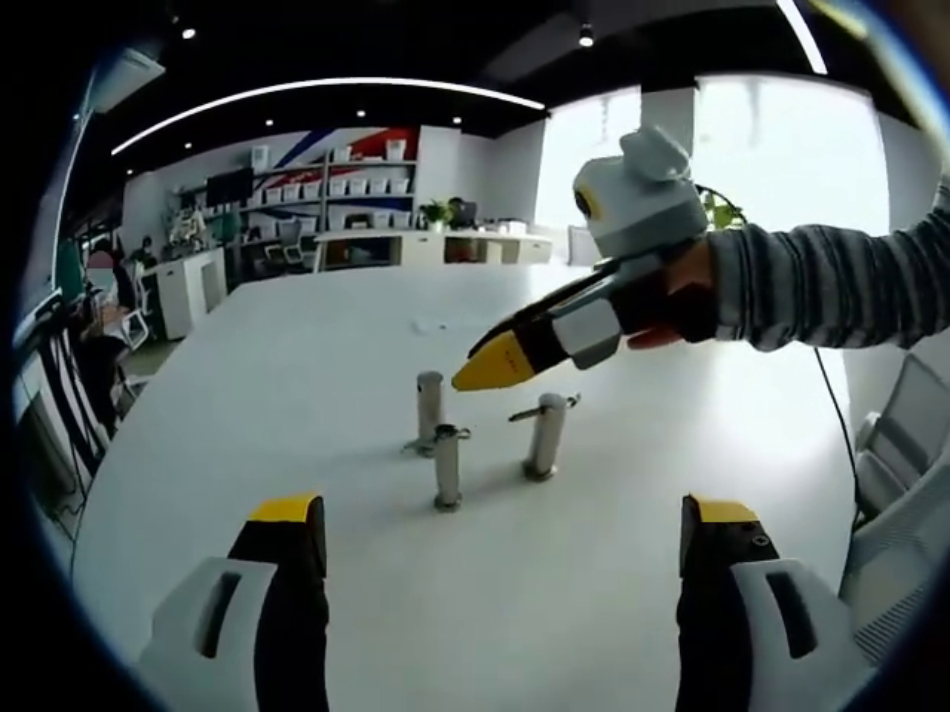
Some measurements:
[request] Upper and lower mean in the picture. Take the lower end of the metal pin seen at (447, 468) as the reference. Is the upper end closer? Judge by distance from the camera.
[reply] Yes.
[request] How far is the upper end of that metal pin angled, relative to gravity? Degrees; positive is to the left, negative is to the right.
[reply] 1
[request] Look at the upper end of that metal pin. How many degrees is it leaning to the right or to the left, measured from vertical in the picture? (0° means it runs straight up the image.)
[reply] Left by 2 degrees.
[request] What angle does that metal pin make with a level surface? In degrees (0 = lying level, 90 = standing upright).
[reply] 89 degrees.
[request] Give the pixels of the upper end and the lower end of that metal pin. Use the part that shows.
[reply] (446, 424) and (449, 511)
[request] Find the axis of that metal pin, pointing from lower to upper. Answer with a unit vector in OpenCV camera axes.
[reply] [0.04, -0.90, -0.43]
